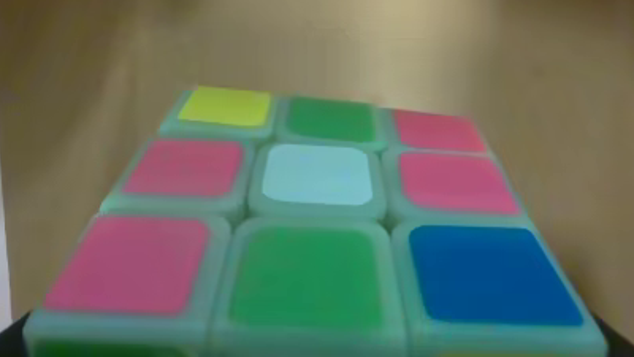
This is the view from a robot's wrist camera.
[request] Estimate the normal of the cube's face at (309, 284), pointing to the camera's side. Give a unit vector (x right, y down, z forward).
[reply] [0.09, -0.75, -0.66]
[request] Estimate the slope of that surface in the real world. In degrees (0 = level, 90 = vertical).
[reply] 73°
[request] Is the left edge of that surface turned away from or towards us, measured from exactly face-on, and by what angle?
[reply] Towards by 6°
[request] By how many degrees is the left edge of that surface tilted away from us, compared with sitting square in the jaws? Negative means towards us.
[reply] -4
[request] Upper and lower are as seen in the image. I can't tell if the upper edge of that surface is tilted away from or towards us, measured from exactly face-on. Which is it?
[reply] Away
